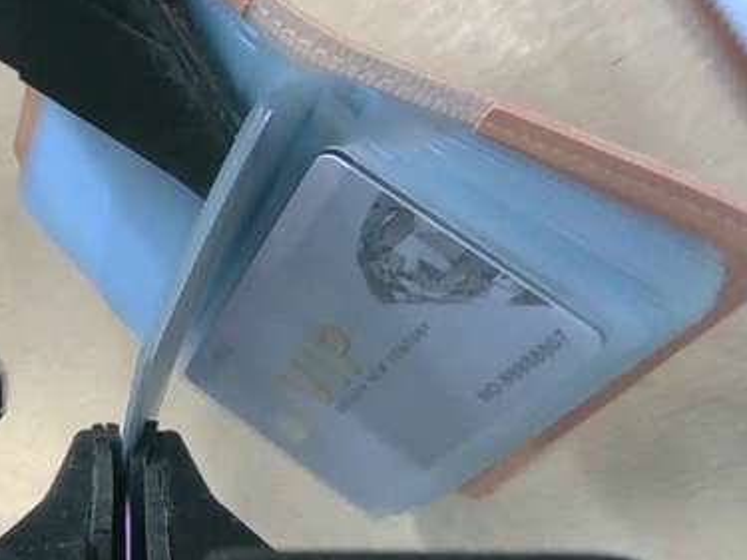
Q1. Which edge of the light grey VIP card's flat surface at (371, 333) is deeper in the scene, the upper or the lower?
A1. Lower.

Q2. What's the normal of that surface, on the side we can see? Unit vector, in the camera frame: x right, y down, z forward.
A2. (-0.24, 0.46, -0.85)

